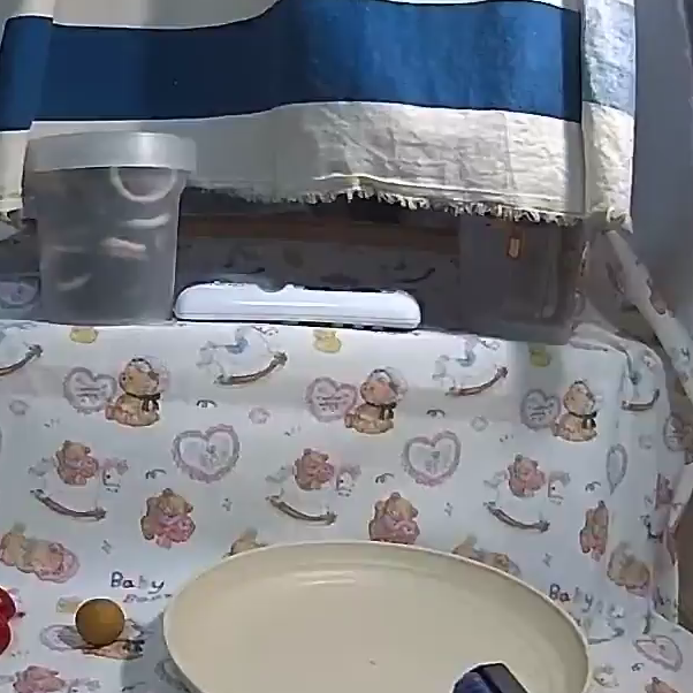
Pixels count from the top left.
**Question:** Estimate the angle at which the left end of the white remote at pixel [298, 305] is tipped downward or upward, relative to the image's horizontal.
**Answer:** 3° upward.

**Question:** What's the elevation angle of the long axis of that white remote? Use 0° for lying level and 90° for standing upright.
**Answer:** 0°.

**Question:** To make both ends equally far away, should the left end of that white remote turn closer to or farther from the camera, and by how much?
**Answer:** 0°.

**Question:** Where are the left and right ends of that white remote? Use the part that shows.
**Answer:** [175, 300] and [421, 313]

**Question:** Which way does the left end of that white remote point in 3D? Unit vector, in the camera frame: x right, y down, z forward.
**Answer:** (-1.00, -0.05, -0.08)

